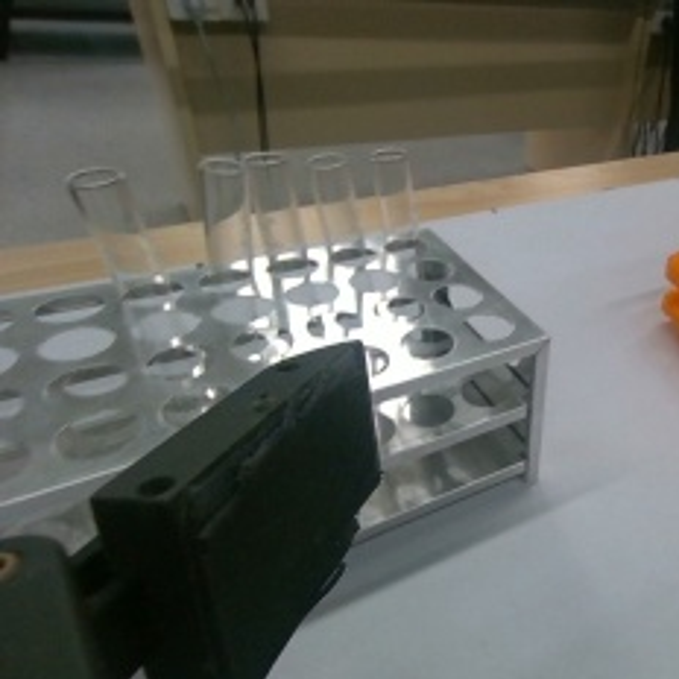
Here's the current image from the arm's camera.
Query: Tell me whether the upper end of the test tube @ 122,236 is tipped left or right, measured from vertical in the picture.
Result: left
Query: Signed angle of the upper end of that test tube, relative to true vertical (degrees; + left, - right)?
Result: 2
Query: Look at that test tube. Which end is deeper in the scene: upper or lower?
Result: the lower end
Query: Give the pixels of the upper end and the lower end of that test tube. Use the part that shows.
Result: 95,167 and 147,300
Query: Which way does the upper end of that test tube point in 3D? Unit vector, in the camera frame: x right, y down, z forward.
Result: (-0.09, -0.74, -0.67)
